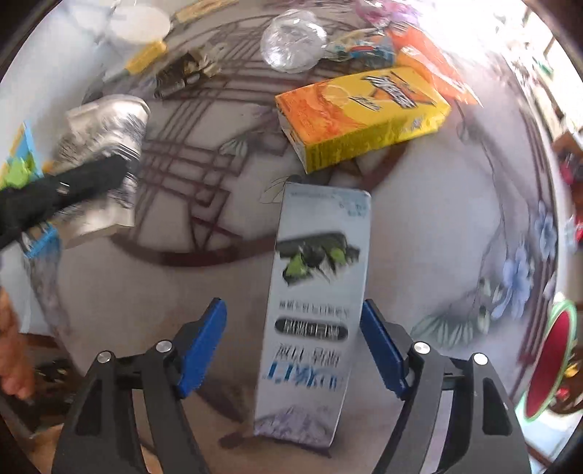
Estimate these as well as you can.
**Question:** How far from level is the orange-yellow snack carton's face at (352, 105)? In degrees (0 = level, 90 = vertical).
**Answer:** 2 degrees.

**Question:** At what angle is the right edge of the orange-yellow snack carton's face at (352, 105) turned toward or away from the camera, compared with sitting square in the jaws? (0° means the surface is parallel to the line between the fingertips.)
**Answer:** 6 degrees toward.

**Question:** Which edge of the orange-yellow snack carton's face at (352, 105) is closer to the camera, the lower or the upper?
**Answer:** Lower.

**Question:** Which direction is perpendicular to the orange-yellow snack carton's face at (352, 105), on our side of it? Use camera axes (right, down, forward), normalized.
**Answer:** (-0.11, -0.18, -0.98)

